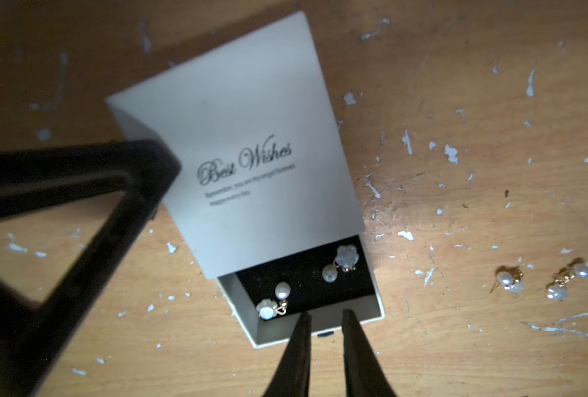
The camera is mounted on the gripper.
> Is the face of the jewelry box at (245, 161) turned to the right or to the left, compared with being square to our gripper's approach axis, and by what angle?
Right by 1°
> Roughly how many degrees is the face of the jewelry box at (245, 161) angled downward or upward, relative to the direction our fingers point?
Up by 6°
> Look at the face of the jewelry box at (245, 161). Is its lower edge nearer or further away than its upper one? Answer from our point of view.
Further away
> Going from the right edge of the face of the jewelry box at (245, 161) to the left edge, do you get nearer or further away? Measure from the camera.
Further away
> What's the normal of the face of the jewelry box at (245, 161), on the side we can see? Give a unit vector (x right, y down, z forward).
x=-0.10, y=0.35, z=-0.93
